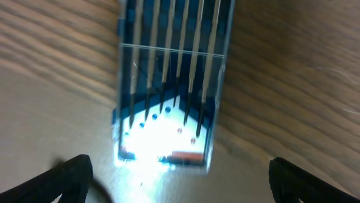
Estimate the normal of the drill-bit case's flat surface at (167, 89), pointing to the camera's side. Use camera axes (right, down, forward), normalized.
(-0.02, 0.24, -0.97)
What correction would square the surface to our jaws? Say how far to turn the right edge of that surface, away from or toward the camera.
Turn it 1 degree away from the camera
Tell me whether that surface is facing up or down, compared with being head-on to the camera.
Down
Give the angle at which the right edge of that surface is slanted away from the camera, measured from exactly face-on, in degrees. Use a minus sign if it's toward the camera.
-5
